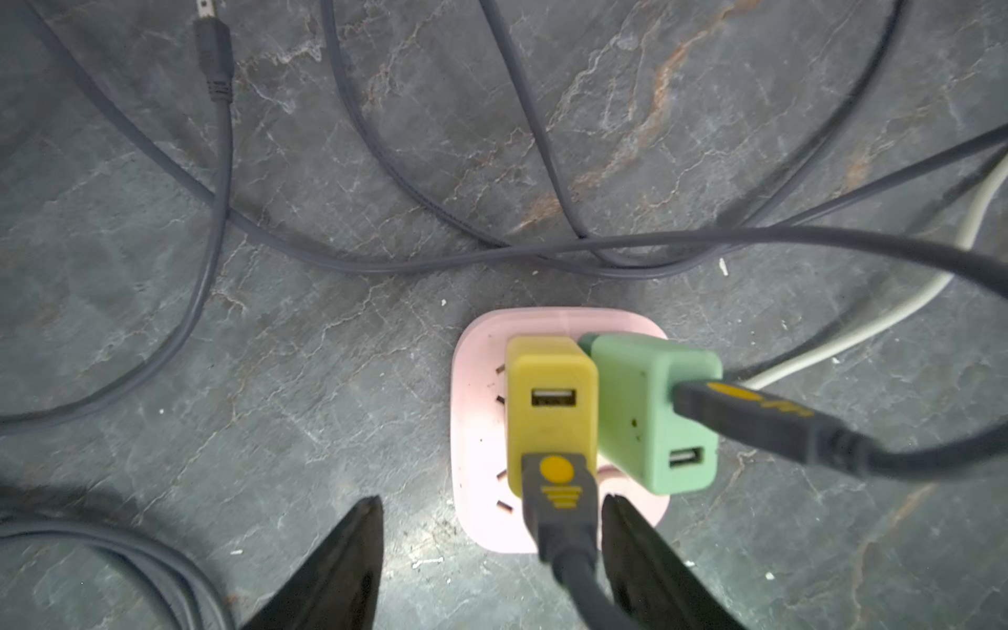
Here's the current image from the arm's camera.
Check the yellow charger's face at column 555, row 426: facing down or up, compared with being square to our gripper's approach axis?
up
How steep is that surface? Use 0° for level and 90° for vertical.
9 deg
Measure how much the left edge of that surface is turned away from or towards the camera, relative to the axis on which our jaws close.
2 deg away
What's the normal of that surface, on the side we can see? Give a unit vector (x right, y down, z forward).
[-0.02, 0.00, -1.00]
